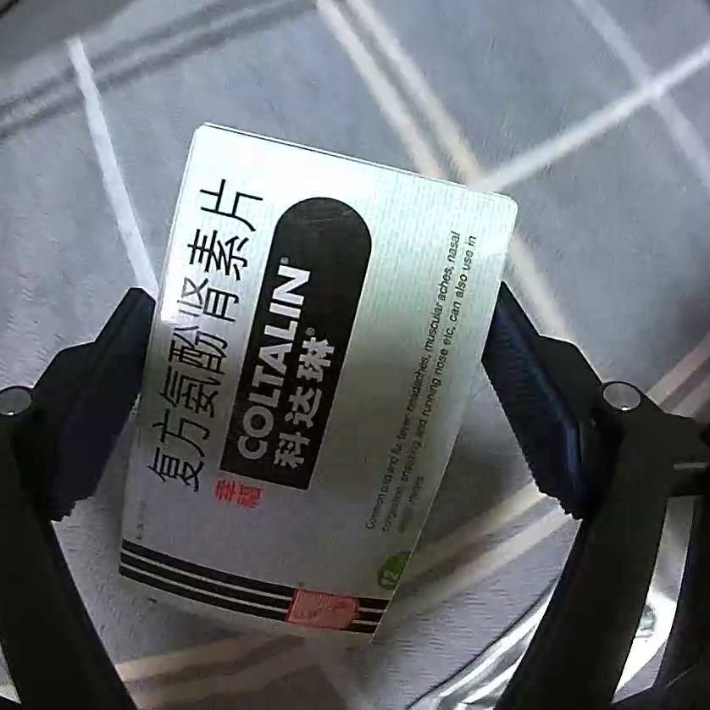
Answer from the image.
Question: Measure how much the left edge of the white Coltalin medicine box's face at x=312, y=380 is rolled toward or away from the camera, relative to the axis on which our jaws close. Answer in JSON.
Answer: {"direction": "away", "degrees": 1}

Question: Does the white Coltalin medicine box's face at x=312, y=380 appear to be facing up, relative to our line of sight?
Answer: no

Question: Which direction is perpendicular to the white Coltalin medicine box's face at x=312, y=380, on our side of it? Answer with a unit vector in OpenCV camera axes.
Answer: x=0.08, y=0.28, z=-0.96

